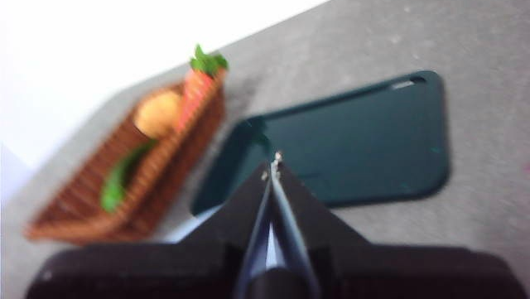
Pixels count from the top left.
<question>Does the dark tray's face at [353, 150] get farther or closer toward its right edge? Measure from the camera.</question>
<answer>Closer.</answer>
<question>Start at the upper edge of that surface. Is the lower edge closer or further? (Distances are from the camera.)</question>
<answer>Closer.</answer>
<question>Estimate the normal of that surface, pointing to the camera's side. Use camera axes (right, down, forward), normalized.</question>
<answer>x=-0.50, y=-0.70, z=-0.51</answer>
